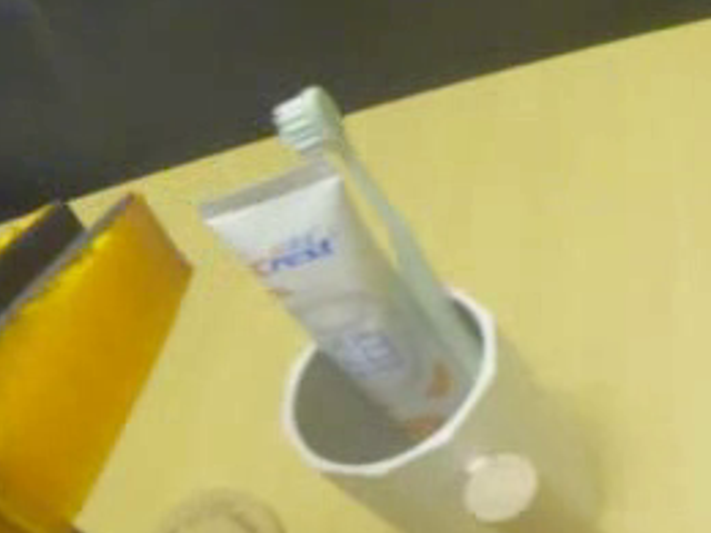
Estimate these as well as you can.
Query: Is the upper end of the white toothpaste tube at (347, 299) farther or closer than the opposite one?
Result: Closer
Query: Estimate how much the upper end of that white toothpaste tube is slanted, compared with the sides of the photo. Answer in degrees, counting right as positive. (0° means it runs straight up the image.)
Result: -38
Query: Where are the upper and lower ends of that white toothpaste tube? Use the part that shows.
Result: (254, 172) and (447, 420)
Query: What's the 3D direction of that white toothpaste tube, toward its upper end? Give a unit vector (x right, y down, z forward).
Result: x=-0.48, y=-0.73, z=-0.49
